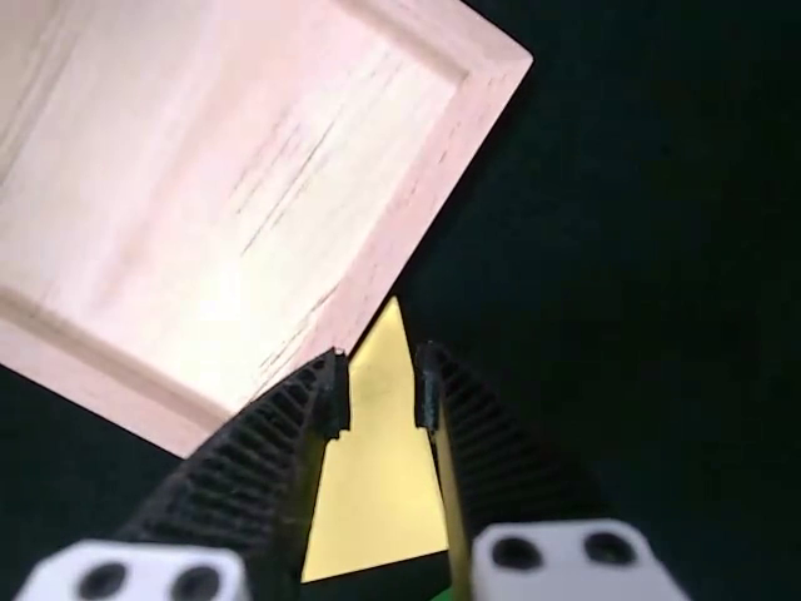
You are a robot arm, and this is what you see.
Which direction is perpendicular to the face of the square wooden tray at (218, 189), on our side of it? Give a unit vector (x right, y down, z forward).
x=0.05, y=0.23, z=-0.97
